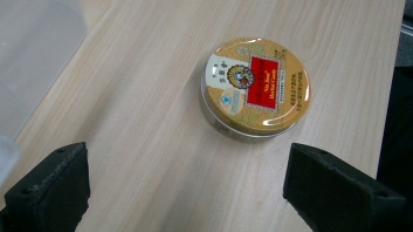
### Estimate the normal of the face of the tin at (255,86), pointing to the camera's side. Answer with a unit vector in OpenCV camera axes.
x=0.21, y=-0.42, z=-0.88

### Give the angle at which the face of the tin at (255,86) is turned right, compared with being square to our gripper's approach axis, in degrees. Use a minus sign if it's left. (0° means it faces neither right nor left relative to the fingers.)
4

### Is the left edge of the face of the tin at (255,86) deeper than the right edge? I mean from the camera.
no

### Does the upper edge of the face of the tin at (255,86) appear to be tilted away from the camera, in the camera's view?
yes

